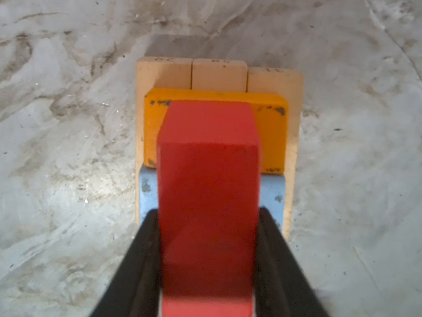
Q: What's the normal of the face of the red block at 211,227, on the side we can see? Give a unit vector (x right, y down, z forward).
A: [0.02, 0.46, -0.89]
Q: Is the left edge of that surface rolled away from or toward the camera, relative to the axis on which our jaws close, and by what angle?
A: 0°
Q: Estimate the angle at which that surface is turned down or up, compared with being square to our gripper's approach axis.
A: 17° up
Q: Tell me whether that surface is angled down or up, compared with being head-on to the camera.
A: Down
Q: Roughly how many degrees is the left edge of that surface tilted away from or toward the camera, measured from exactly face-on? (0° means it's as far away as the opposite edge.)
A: 1° toward
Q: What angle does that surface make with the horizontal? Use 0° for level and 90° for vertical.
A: 2°
